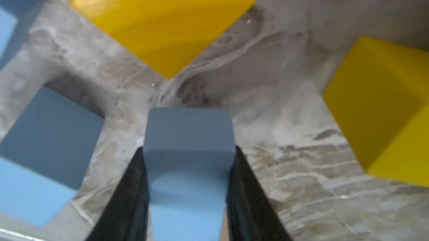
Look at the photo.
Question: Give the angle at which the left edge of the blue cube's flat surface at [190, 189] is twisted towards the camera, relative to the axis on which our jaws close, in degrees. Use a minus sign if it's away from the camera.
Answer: -2

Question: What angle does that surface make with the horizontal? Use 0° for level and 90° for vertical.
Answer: 1 degree

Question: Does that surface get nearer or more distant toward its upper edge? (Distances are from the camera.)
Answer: nearer

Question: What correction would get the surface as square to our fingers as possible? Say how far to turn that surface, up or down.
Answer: turn it up by 2 degrees

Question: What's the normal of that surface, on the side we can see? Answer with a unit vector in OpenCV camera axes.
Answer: [0.04, 0.76, -0.65]

